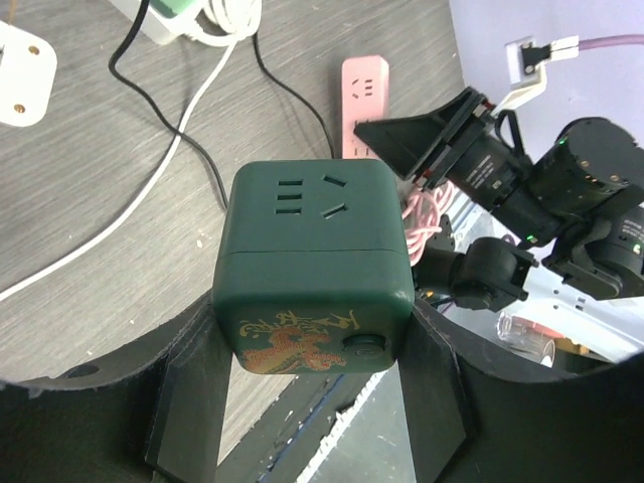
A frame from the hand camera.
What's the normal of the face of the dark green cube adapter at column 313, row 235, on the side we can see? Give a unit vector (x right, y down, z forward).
x=-0.01, y=-0.63, z=-0.78

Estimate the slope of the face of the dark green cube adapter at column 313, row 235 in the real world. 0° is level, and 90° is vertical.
62 degrees.

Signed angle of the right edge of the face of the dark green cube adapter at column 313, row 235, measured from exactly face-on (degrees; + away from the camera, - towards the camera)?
-2

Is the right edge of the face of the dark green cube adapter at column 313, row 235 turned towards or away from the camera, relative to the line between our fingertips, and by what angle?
1 degree towards.

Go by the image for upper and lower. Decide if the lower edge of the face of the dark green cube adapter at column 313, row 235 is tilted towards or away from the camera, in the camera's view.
Towards.

